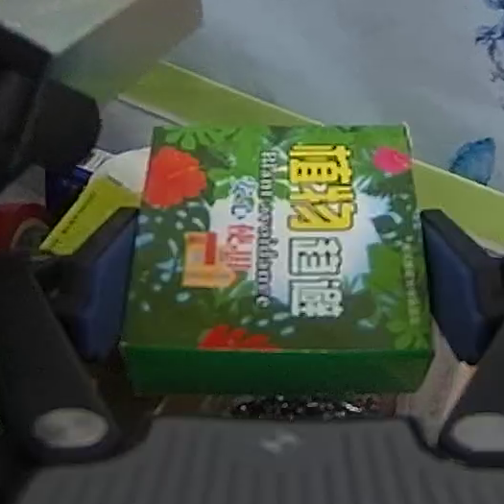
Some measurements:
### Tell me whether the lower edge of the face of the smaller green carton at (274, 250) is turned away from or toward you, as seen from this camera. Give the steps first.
Normal (right, down, forward): [-0.05, -0.51, -0.86]
Result: Toward.

